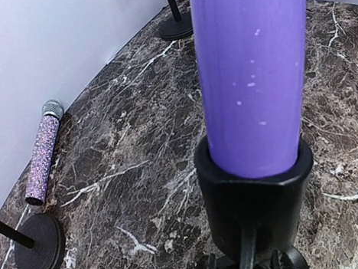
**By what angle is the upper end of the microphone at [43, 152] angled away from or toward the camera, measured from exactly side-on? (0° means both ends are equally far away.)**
36° away.

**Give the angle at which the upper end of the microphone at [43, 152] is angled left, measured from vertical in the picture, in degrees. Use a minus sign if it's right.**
-12

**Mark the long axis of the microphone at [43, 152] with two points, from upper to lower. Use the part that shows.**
[56, 100] and [34, 205]

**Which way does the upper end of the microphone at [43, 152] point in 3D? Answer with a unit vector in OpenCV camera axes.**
x=-0.13, y=-0.75, z=0.64

